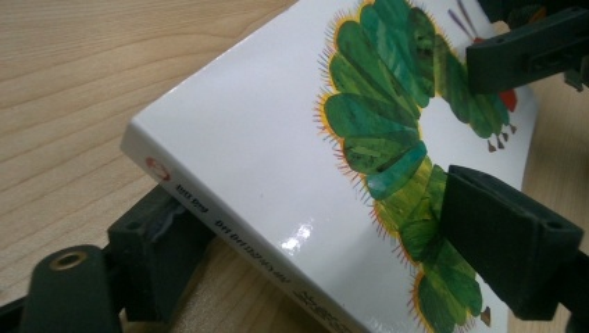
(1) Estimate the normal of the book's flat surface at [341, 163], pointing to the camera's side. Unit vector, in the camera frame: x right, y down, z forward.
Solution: [0.49, -0.27, -0.83]
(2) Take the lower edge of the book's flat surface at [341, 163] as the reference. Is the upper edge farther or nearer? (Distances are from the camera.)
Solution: farther
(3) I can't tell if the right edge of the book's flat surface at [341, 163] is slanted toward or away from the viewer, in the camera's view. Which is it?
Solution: away from the viewer
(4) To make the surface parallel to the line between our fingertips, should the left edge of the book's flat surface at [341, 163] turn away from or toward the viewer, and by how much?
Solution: turn it 29 deg away from the viewer
